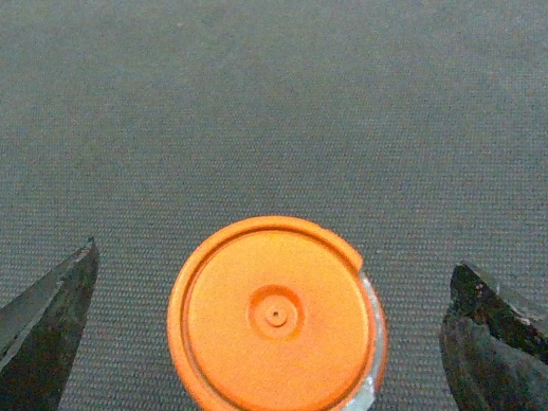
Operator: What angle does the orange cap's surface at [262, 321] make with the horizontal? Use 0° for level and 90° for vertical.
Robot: 12°
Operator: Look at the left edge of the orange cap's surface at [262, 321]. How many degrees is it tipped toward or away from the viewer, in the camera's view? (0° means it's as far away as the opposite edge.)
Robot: toward by 5°
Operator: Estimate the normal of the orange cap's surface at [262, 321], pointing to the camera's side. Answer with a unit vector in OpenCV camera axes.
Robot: x=0.10, y=-0.38, z=-0.92
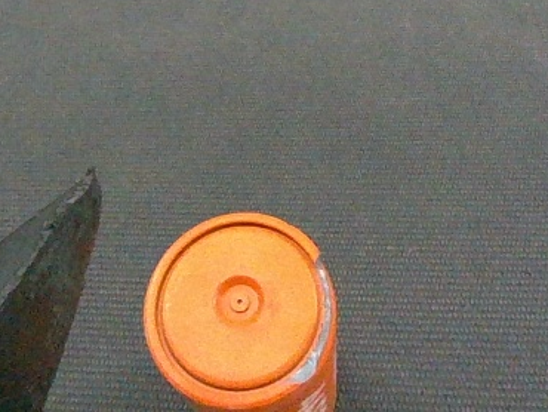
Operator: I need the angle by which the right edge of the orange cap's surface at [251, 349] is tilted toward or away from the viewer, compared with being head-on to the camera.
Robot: toward by 5°
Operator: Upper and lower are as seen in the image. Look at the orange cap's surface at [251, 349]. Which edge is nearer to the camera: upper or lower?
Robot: lower
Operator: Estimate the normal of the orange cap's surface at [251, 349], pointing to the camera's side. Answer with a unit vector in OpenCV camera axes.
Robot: x=-0.05, y=-0.49, z=-0.87
